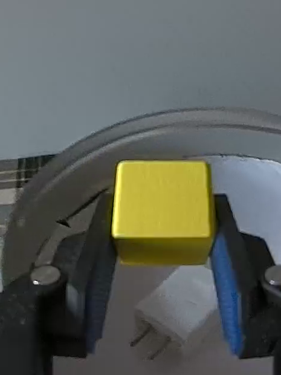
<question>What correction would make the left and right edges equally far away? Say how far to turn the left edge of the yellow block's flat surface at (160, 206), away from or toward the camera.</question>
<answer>0°</answer>
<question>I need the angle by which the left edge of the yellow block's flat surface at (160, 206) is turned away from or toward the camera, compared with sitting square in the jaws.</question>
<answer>away from the camera by 1°</answer>
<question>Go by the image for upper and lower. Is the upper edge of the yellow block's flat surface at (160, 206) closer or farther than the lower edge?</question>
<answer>farther</answer>
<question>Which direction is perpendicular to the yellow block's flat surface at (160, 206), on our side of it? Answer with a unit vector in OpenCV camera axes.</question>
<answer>(-0.05, -0.38, -0.92)</answer>
